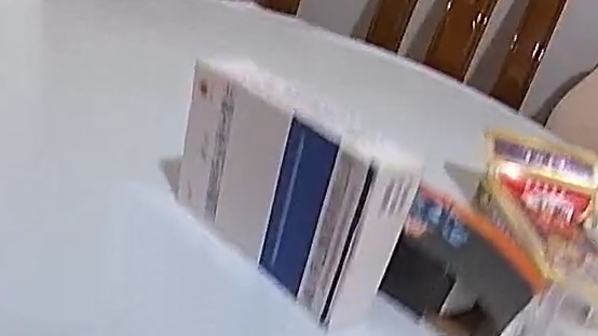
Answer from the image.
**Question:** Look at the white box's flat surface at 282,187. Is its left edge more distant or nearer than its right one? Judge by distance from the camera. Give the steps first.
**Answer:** Normal (right, down, forward): [-0.75, 0.11, -0.65]
Result: More distant.

